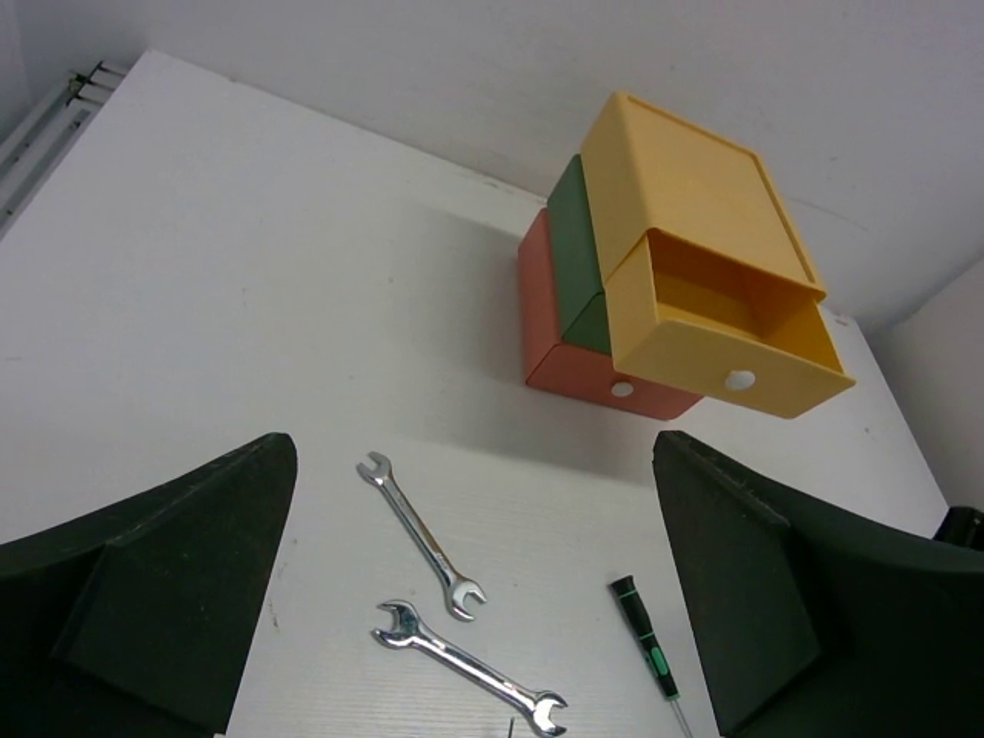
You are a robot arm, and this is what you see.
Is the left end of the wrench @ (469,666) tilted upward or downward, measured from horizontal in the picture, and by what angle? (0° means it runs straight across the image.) 31° up.
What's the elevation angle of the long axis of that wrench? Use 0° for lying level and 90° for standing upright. 1°.
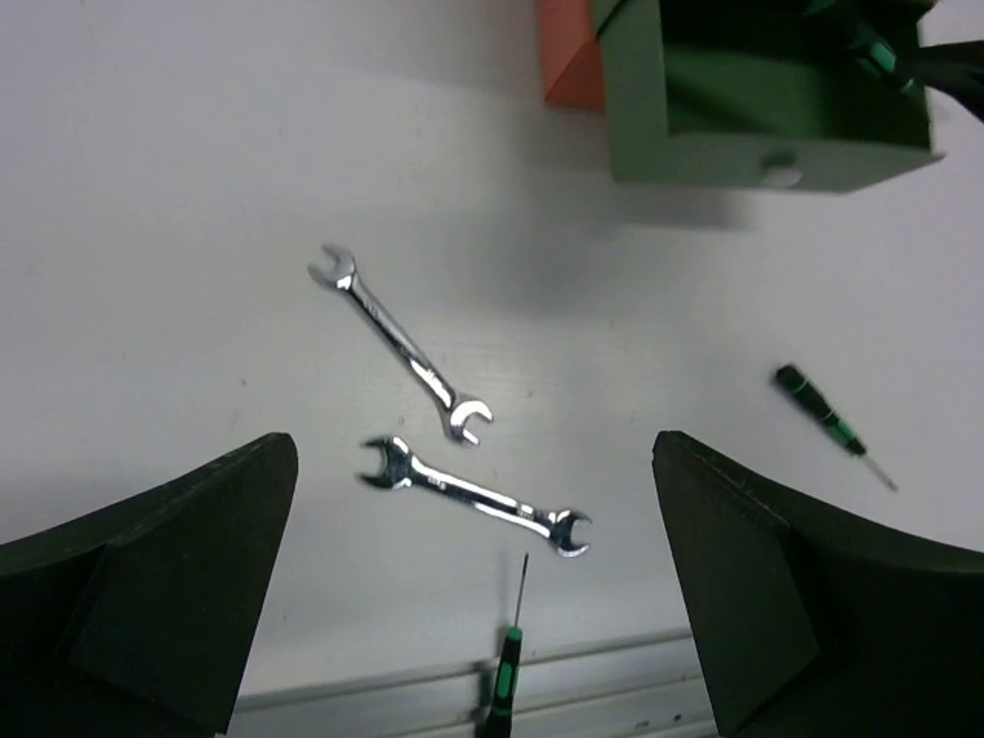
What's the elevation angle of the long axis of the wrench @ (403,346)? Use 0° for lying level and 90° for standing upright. 1°.
